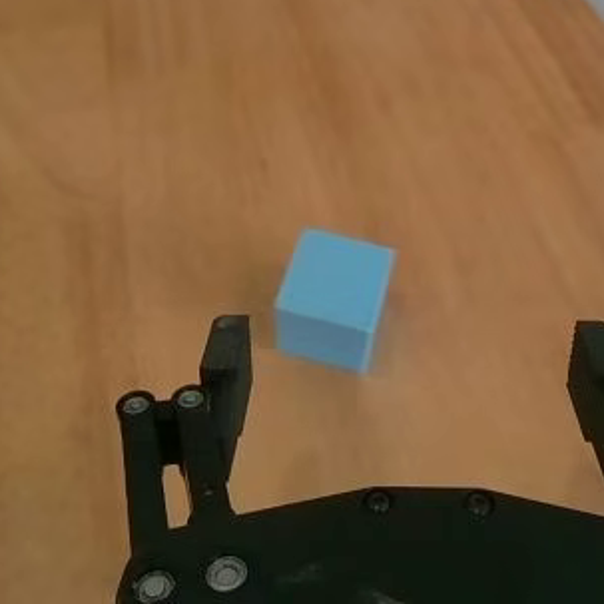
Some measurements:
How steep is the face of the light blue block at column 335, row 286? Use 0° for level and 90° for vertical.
1 degree
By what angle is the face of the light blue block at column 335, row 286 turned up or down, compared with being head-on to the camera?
30 degrees up
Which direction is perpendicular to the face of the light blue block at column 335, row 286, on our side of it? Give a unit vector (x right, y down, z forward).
(0.00, -0.48, -0.88)
